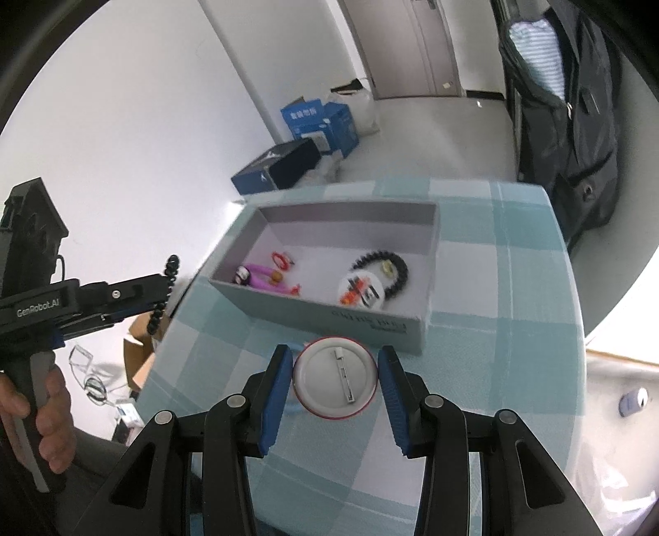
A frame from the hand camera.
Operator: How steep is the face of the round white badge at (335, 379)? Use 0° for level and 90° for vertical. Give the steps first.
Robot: Normal (right, down, forward): x=0.00, y=-0.50, z=-0.87
Up: x=-0.34, y=-0.60, z=-0.72
Result: 22°
